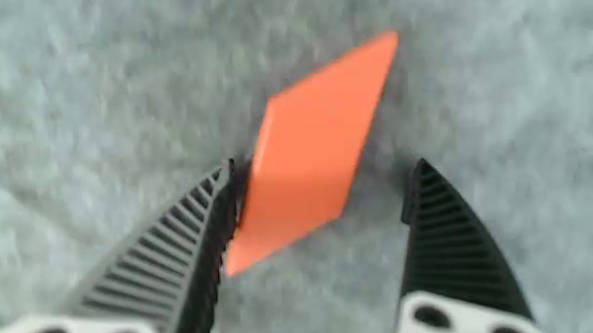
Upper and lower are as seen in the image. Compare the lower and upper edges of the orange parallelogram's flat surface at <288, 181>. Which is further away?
the lower edge

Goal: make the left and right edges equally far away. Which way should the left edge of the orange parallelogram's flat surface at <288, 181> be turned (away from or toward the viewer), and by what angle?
turn it 4° away from the viewer

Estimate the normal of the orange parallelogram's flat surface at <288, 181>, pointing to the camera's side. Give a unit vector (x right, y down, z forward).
x=0.07, y=0.39, z=-0.92

